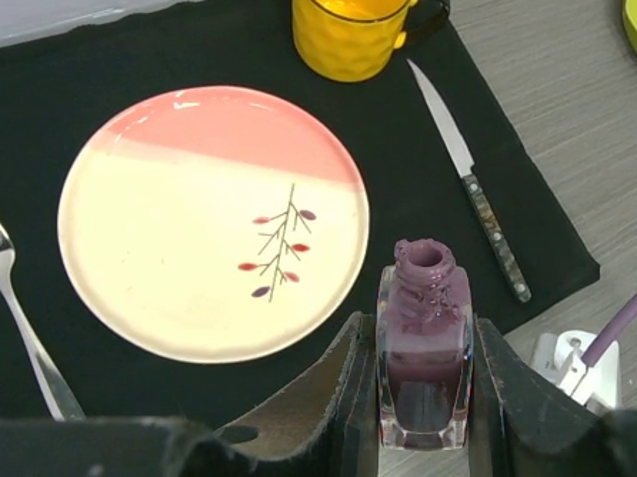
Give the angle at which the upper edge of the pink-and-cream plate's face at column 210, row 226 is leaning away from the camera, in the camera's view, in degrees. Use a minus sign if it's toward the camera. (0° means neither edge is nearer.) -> 19
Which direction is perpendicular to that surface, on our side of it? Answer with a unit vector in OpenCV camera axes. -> x=0.07, y=-0.31, z=-0.95
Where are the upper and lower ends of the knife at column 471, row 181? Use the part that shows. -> column 415, row 56 and column 524, row 302
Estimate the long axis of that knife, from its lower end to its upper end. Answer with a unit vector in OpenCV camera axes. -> x=-0.30, y=-0.89, z=0.35
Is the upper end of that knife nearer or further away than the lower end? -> Further away.
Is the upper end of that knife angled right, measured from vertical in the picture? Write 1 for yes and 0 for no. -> 0
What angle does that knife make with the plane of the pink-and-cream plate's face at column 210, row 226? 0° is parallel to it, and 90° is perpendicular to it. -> 4 degrees.
